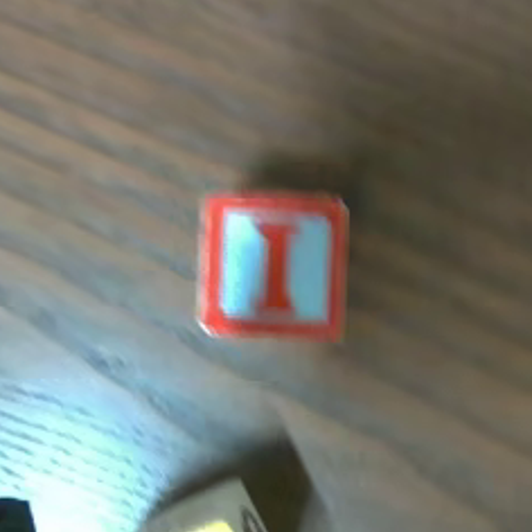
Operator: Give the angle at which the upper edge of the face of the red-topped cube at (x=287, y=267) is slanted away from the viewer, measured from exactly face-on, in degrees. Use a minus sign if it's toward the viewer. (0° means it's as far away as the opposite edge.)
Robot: -2
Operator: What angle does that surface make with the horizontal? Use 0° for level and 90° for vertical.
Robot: 3 degrees
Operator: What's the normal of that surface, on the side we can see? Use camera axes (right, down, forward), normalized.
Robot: [-0.02, 0.03, -1.00]
